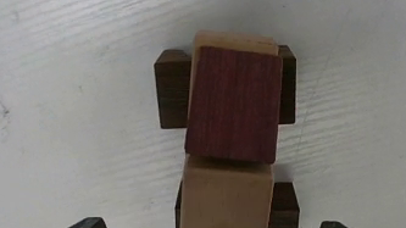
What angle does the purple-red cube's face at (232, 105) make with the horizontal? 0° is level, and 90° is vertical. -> 44°.
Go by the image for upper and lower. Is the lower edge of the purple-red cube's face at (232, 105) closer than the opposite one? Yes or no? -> Yes.
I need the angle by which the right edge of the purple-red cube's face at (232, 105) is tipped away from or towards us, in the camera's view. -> Away by 6°.
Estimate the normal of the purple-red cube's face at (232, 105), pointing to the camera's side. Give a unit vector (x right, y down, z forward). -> [0.04, -0.44, -0.90]
